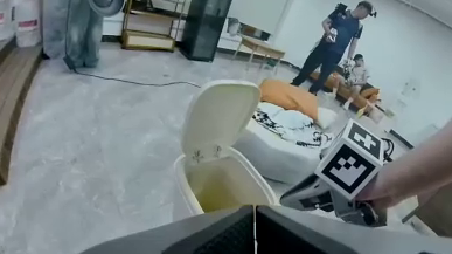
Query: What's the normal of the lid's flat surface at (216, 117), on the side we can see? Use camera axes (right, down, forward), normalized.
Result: x=0.40, y=0.72, z=-0.57
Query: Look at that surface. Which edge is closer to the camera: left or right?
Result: the left edge
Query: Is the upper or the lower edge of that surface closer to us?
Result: the upper edge
